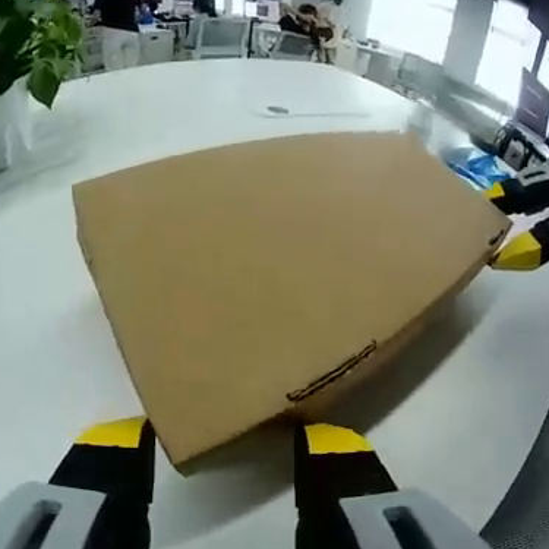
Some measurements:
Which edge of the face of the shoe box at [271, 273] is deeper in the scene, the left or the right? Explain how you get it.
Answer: Normal (right, down, forward): (0.19, -0.62, -0.77)
Result: the right edge
